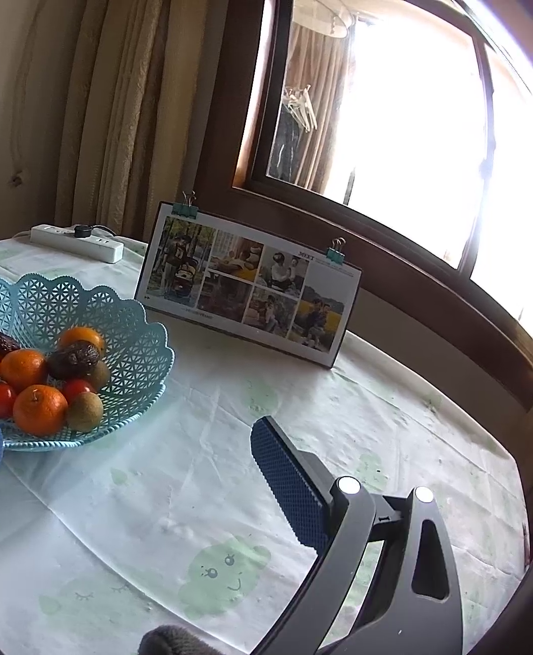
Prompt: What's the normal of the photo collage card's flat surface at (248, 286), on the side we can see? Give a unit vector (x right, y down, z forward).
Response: x=0.17, y=0.17, z=-0.97

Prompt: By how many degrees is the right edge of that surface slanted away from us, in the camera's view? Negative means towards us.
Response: 7

